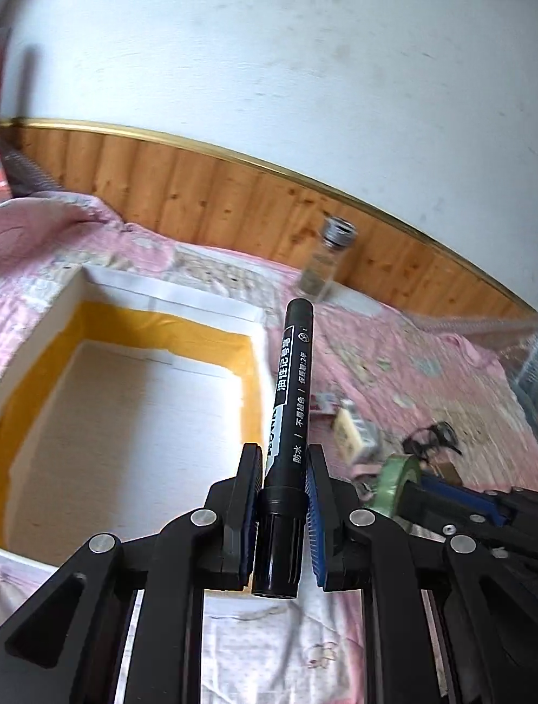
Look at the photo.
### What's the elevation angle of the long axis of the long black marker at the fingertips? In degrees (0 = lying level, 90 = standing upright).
9°

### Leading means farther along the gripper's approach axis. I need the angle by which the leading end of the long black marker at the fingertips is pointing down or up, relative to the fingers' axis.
up by 34°

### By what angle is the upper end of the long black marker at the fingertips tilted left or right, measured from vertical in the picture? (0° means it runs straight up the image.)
right by 4°

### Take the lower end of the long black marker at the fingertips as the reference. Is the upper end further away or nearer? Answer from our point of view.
further away

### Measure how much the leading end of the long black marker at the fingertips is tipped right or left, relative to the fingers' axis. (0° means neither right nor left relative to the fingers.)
right by 6°

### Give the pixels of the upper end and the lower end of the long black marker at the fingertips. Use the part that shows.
299,298 and 276,597

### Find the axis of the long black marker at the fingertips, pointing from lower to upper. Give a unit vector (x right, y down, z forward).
[0.10, -0.72, 0.69]

